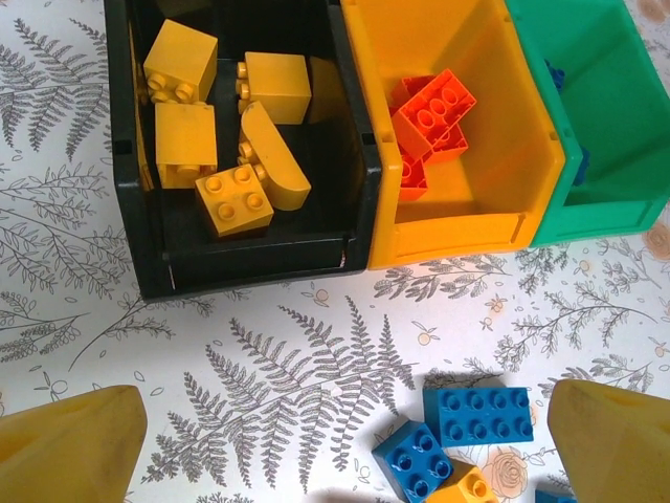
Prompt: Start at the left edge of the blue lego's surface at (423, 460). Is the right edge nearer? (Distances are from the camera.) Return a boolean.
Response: false

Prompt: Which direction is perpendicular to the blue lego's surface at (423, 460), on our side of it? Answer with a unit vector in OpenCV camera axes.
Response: [0.24, -0.32, -0.92]

